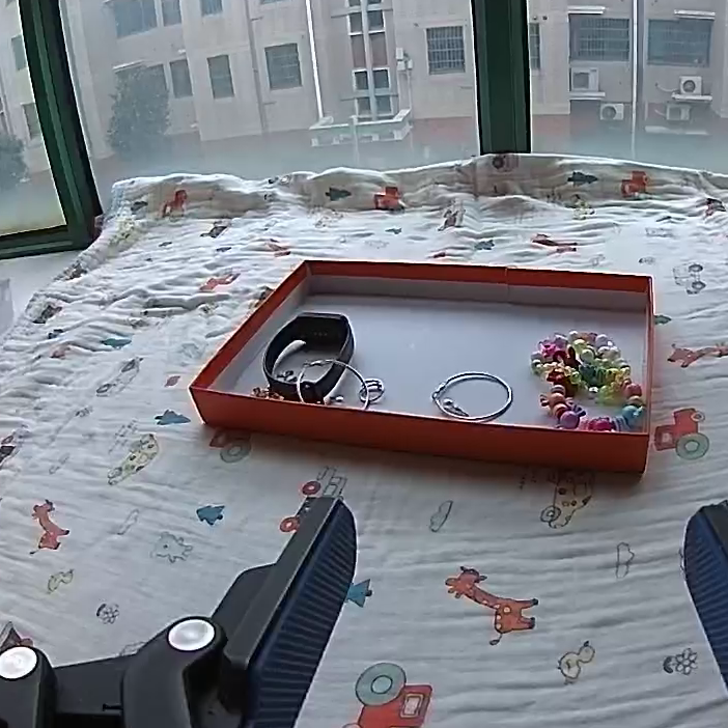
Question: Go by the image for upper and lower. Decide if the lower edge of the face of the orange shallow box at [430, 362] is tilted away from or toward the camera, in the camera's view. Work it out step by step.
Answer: Normal (right, down, forward): (-0.18, -0.81, -0.56)
Result: Toward the camera.

